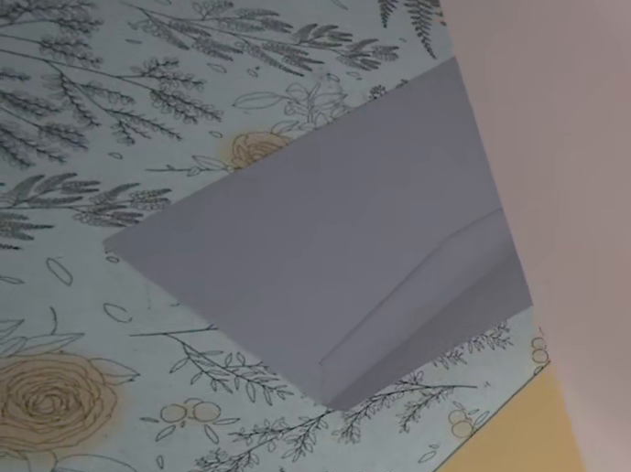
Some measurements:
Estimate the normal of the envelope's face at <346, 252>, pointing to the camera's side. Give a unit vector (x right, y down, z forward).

(0.05, -0.35, -0.93)

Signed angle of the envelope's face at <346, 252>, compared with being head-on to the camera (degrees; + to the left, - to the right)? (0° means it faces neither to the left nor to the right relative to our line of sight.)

-4

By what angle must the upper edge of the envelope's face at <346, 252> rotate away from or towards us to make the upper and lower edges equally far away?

turn it towards us by 20°

